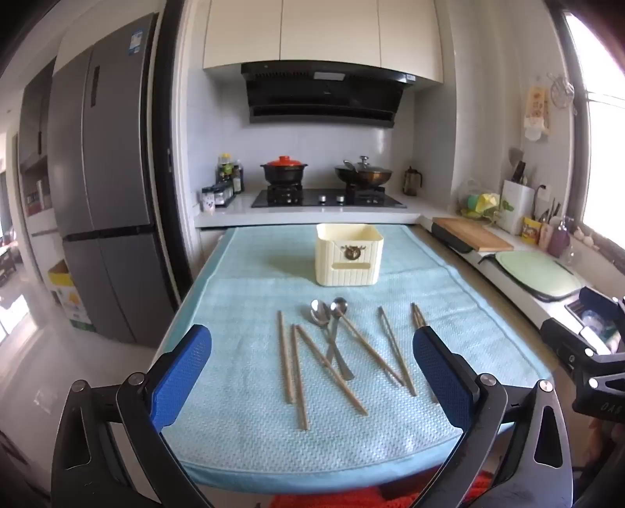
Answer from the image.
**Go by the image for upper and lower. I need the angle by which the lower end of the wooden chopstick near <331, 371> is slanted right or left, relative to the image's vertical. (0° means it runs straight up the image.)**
38 degrees right

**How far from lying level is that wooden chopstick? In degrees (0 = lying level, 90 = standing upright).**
2 degrees

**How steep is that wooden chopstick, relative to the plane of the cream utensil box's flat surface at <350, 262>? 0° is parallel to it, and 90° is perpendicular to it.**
65 degrees

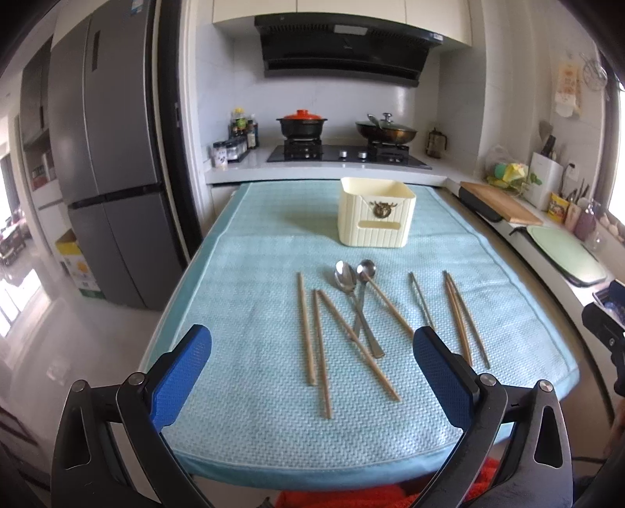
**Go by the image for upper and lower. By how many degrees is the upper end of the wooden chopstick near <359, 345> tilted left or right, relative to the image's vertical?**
35 degrees left

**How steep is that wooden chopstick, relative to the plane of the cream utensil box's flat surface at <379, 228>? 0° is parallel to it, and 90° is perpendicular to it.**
64 degrees

